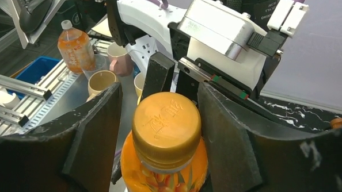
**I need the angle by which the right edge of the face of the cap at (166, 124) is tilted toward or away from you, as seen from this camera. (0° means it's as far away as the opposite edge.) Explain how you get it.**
Normal (right, down, forward): (0.01, -0.58, -0.81)
Result: 1° toward me

